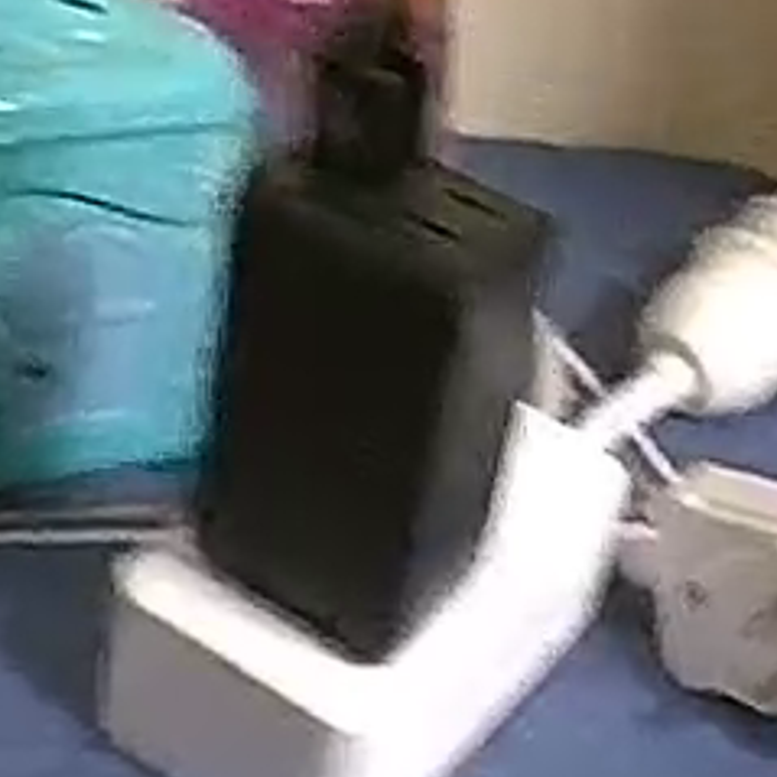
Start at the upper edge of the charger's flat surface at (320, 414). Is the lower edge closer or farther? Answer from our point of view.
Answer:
farther
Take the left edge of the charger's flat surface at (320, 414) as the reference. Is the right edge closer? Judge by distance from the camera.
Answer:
yes
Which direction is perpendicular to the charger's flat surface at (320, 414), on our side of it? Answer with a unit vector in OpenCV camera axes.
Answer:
[-0.39, 0.39, -0.84]
